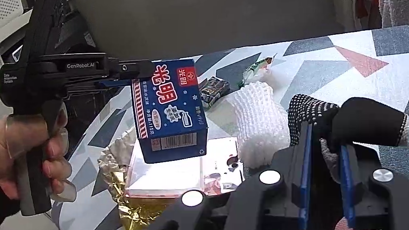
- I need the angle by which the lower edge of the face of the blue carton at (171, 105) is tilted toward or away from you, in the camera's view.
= 19° toward
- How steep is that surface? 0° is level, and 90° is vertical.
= 53°
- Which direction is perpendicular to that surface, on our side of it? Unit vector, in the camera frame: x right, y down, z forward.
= [0.19, -0.30, -0.94]
